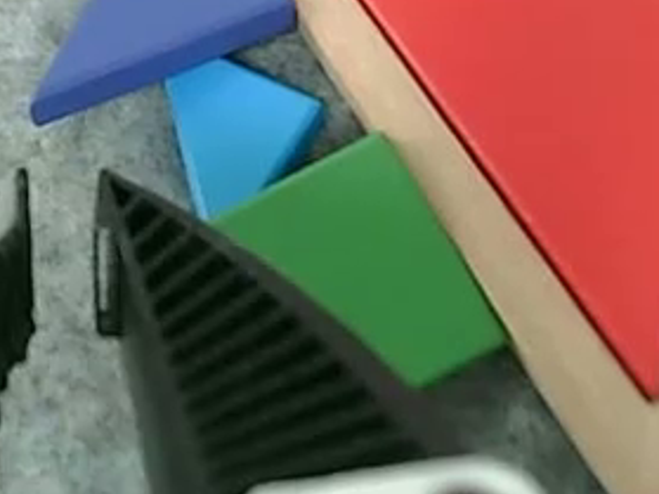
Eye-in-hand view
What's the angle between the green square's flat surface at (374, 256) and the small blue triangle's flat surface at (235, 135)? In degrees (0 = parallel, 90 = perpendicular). 6 degrees
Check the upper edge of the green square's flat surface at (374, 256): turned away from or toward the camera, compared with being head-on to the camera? Away from the camera
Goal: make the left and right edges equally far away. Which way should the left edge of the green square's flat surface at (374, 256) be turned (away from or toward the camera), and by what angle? Turn it 3 degrees toward the camera
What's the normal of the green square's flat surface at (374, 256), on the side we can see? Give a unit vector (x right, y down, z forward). [-0.09, -0.22, -0.97]
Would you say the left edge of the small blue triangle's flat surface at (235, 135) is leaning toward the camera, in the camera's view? No
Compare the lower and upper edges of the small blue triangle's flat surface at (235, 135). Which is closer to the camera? The lower edge
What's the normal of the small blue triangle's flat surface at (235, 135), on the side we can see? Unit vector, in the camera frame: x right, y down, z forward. [-0.07, -0.31, -0.95]
